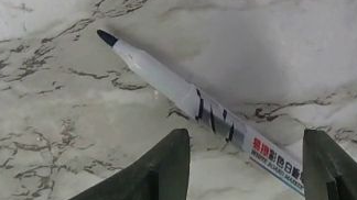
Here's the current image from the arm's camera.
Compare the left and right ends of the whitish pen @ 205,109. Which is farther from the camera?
The right end.

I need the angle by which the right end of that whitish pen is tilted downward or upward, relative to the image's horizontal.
37 degrees downward.

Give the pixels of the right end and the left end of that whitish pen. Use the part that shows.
308,186 and 98,30

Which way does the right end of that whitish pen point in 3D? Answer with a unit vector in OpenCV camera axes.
x=0.78, y=0.59, z=0.21

